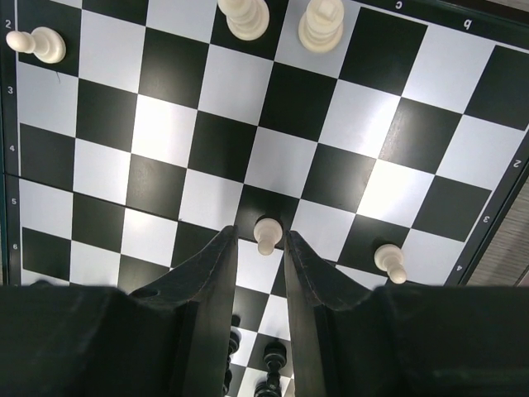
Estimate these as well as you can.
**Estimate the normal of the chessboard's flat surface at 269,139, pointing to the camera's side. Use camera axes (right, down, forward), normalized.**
[-0.08, 0.34, -0.94]

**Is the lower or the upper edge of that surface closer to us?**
the upper edge

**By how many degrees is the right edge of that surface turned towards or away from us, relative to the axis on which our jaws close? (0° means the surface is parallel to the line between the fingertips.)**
4° towards us

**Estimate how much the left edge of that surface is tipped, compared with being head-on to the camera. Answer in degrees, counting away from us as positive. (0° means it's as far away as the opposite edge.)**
4

